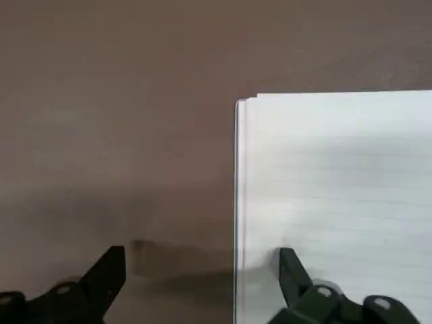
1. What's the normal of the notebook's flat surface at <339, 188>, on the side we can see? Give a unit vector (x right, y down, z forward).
(-0.13, 0.03, -0.99)
